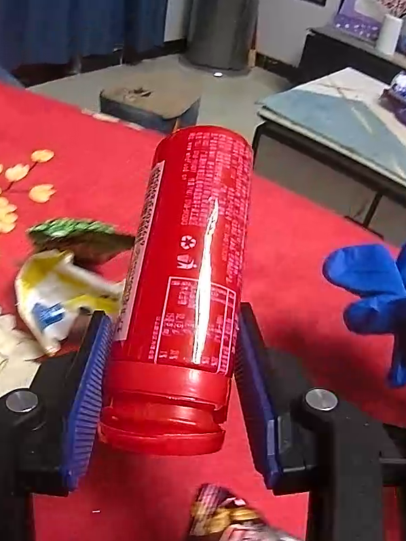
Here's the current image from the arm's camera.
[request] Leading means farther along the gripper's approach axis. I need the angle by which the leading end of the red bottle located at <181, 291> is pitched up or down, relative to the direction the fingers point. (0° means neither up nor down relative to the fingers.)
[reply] up by 46 deg
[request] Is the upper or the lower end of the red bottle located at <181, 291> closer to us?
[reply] lower
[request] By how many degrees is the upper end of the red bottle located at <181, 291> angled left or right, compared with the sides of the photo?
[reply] right by 9 deg
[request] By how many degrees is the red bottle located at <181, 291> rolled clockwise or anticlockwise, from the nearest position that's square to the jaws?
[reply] clockwise by 13 deg
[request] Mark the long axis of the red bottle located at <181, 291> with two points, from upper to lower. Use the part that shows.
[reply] <205, 125> and <154, 456>
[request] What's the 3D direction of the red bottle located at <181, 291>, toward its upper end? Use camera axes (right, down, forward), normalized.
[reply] x=0.12, y=-0.91, z=0.39
